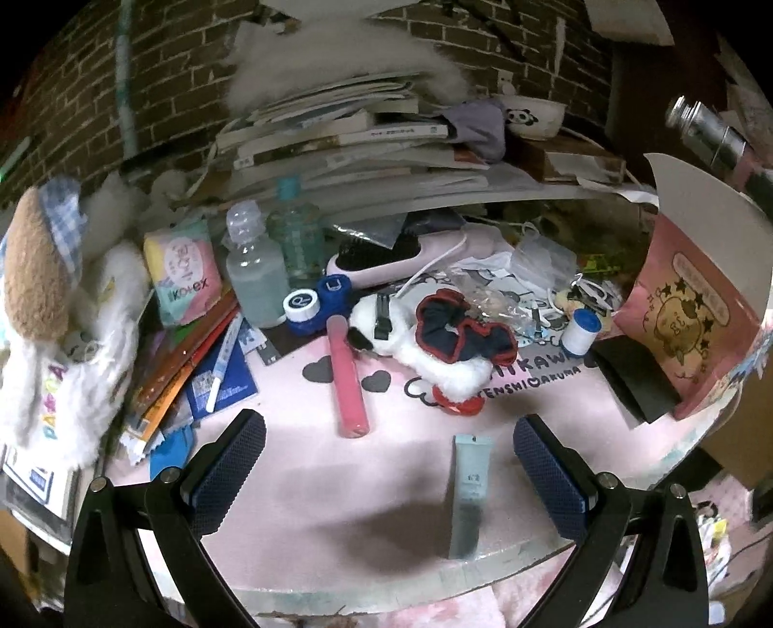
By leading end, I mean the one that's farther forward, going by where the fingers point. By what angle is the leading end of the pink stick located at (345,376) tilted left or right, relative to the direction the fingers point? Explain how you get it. Ends: upper (334,315); lower (357,437)
Axis, lower to upper (right, down, forward): x=-0.23, y=-0.67, z=0.70
Fingers: x=-0.01, y=-0.21, z=0.98
Result: left by 15 deg
